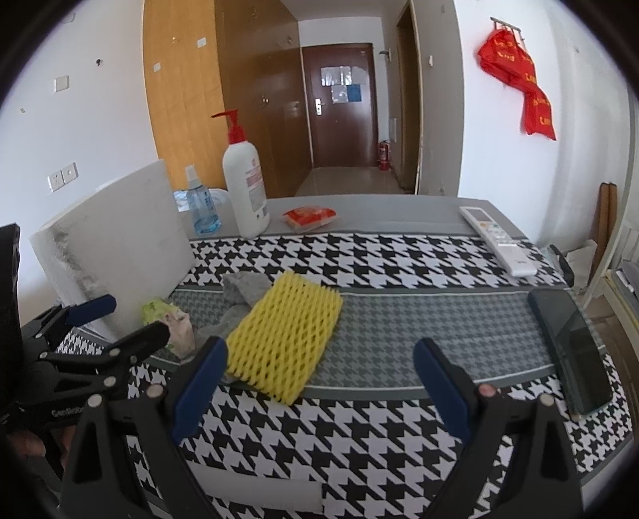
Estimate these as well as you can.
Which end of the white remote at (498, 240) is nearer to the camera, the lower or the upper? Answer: Lower
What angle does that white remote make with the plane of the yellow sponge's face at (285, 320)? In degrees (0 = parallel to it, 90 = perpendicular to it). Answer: 8 deg
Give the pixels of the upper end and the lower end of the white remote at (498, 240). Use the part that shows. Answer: (463, 204) and (530, 279)
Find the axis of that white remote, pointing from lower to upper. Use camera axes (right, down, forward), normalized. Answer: [0.06, -0.58, 0.81]
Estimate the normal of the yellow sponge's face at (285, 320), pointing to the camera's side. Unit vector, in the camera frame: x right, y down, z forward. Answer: [0.17, -0.71, -0.68]
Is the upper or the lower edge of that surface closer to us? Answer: Lower
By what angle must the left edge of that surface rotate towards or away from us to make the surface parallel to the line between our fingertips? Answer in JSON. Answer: {"turn": "away", "degrees": 10}
